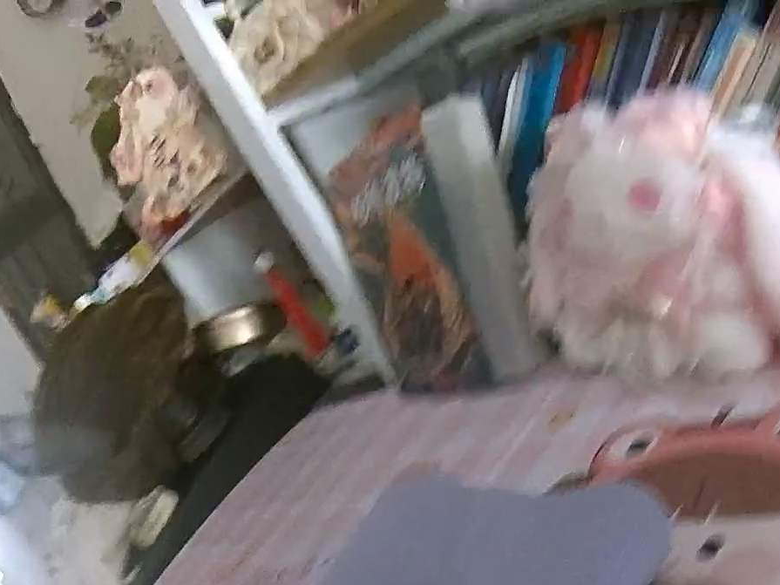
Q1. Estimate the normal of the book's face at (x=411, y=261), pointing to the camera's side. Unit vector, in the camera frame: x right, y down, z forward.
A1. [-0.83, 0.29, -0.47]

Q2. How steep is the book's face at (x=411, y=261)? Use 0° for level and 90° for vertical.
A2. 75 degrees

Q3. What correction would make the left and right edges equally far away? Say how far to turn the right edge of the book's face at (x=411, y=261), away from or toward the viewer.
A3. Turn it 58 degrees away from the viewer

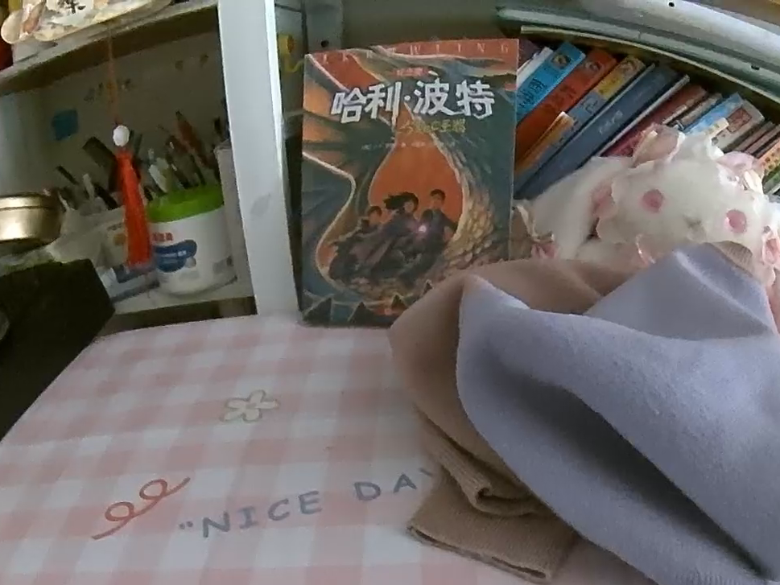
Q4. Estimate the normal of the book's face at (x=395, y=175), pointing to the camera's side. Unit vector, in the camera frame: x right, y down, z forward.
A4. [-0.33, 0.10, -0.94]

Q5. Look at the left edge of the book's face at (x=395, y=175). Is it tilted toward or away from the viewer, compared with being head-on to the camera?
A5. Away from the viewer

